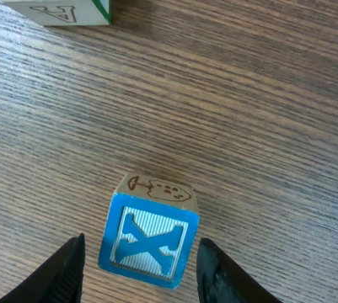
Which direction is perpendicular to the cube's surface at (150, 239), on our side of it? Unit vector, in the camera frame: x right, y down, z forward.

[0.04, 0.11, -0.99]

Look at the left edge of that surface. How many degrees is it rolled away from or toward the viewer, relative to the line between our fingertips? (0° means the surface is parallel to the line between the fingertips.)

3° away.

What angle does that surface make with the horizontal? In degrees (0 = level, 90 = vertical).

3°.

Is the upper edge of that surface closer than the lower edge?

Yes.

